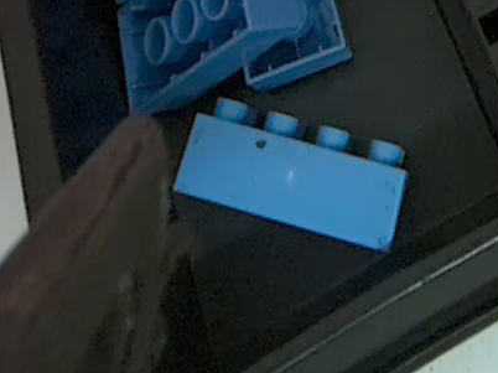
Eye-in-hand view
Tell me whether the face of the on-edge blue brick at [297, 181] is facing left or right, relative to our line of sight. Left
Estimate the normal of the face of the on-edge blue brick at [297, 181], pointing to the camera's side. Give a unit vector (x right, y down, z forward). (-0.22, -0.02, -0.97)
